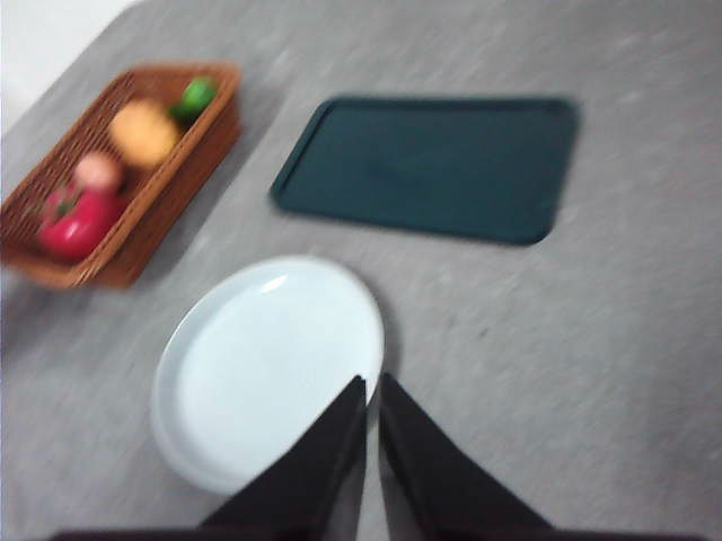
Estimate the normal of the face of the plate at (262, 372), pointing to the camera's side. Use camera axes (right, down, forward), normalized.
(-0.30, -0.52, -0.80)

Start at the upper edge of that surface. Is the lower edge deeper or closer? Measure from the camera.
closer

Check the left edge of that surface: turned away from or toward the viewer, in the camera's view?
away

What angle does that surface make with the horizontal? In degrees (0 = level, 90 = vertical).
1°

